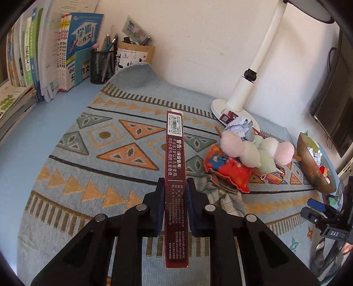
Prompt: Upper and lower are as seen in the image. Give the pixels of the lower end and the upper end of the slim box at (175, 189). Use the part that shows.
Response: (176, 268) and (174, 109)

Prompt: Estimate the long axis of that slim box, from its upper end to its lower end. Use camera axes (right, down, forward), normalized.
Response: x=0.02, y=0.82, z=-0.57

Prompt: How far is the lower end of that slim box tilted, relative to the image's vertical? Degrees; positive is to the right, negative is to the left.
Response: 1

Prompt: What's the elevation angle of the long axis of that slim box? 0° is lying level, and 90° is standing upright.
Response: 10 deg

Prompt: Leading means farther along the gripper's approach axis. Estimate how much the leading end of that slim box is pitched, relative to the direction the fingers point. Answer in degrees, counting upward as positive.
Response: 41

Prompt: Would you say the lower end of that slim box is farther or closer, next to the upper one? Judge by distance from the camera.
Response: Closer

